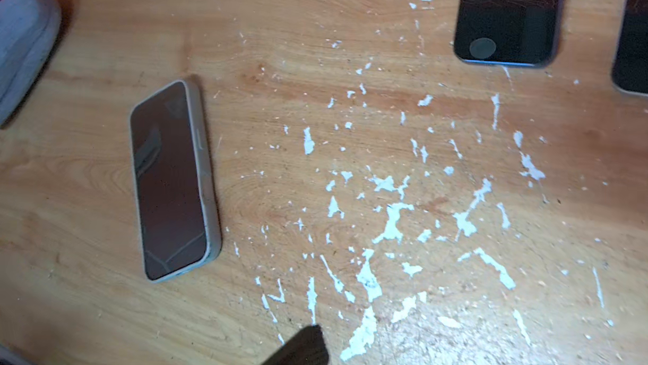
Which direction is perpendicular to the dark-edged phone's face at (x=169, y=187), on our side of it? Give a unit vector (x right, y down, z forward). [-0.66, -0.04, -0.75]
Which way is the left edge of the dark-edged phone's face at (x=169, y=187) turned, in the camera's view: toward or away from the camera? away
